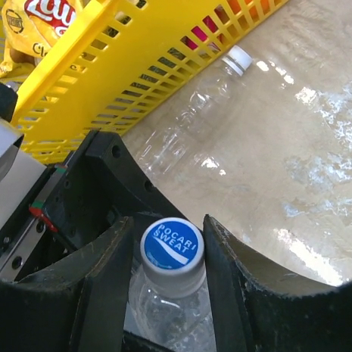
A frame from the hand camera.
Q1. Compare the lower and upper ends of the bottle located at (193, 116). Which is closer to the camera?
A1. The upper end.

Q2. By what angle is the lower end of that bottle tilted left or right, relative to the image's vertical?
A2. 39° left.

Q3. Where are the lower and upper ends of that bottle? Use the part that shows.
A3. (147, 174) and (245, 52)

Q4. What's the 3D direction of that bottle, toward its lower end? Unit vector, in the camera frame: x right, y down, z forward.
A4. (-0.60, 0.69, 0.41)

